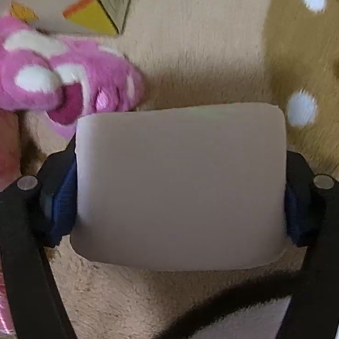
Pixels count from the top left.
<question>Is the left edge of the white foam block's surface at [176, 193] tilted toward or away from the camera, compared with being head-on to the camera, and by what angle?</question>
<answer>6° away</answer>
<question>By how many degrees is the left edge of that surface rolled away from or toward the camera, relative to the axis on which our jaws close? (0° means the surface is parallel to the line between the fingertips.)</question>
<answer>6° away</answer>
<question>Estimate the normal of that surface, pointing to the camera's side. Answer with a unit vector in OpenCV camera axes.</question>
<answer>(-0.13, 0.05, -0.99)</answer>
